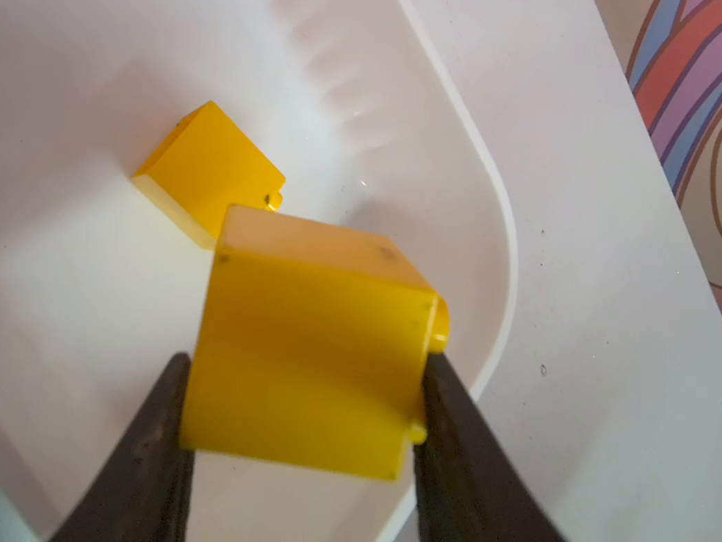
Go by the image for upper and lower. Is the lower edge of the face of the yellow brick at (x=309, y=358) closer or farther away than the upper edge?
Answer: Farther away
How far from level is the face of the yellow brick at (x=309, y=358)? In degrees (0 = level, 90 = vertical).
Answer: 29 degrees
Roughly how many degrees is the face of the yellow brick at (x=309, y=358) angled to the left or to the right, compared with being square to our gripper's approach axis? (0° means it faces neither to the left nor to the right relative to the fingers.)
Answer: Right by 4 degrees
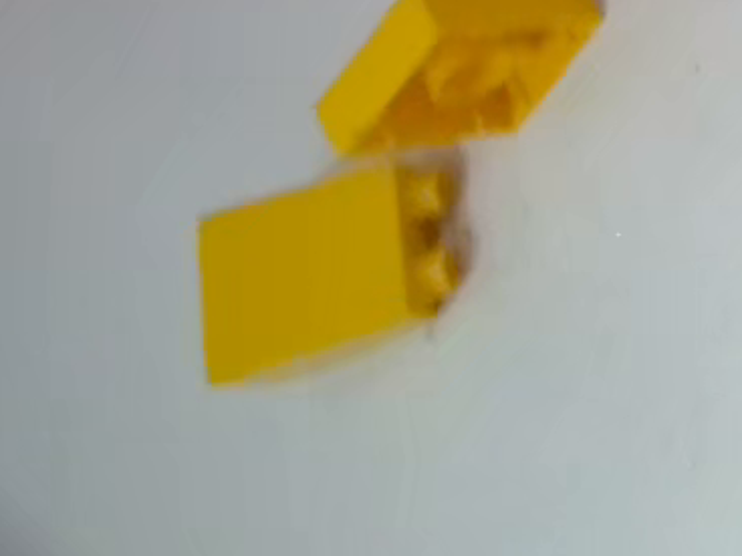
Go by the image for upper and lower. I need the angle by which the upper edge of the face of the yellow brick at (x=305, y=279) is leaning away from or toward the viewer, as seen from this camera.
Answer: Away by 4 degrees
